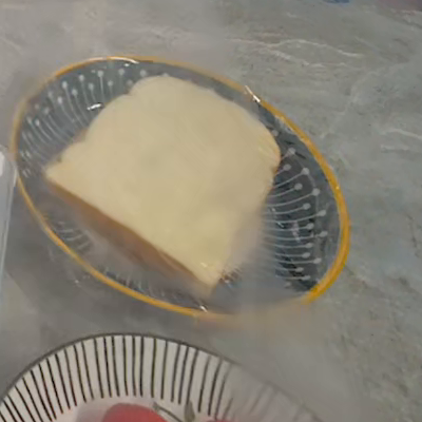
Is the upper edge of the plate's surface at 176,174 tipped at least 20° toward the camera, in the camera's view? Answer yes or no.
No.
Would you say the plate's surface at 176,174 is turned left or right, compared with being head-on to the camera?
Right.
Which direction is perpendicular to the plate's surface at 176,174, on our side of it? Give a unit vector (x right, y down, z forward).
[0.30, -0.60, -0.74]
